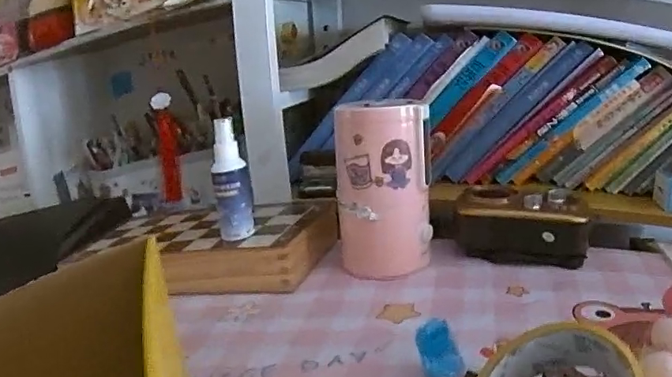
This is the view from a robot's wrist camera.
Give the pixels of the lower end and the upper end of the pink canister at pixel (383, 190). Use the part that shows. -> (390, 279) and (376, 101)
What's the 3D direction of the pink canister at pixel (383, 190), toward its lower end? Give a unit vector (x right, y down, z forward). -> [0.12, 0.97, 0.23]
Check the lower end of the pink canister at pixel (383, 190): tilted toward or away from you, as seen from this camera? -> Away
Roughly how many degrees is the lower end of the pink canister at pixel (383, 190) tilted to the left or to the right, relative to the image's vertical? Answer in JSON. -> {"direction": "right", "degrees": 4}
